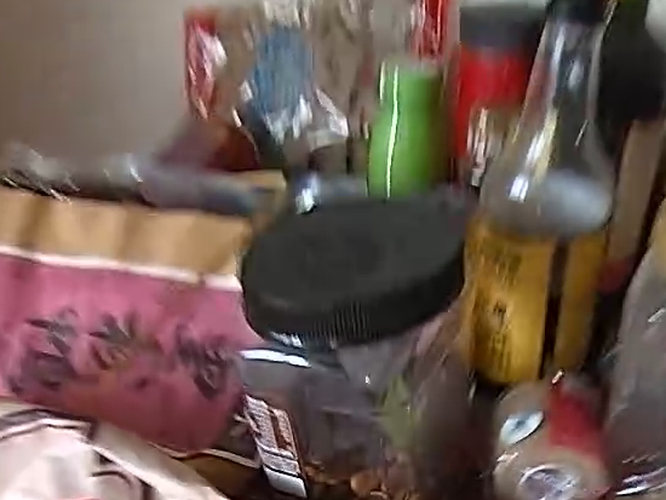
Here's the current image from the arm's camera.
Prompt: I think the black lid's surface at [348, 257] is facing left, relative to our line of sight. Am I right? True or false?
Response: True

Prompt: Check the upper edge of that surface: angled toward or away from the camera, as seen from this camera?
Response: Away from the camera

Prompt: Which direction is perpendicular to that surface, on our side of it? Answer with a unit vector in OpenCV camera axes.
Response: [-0.14, -0.85, -0.51]

